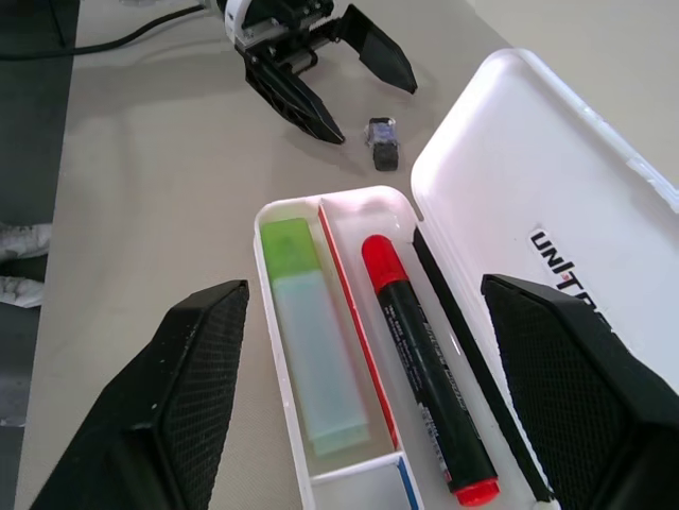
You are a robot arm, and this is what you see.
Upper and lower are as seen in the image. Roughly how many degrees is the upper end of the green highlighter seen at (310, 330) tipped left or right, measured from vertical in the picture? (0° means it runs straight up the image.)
left by 16°
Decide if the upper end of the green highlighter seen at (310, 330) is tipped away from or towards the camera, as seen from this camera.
away
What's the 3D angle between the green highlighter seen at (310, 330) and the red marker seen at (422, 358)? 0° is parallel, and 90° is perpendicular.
5°
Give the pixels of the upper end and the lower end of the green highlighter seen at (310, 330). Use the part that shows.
(278, 220) and (344, 448)
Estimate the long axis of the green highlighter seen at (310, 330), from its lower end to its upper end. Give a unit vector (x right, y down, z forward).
[-0.29, -0.81, 0.50]
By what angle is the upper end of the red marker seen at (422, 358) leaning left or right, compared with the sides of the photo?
left by 23°
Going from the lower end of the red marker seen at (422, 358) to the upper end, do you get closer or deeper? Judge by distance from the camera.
deeper
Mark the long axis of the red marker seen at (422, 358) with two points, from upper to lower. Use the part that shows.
(370, 237) and (484, 503)
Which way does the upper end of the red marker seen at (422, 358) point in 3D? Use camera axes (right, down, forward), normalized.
[-0.28, -0.77, 0.57]
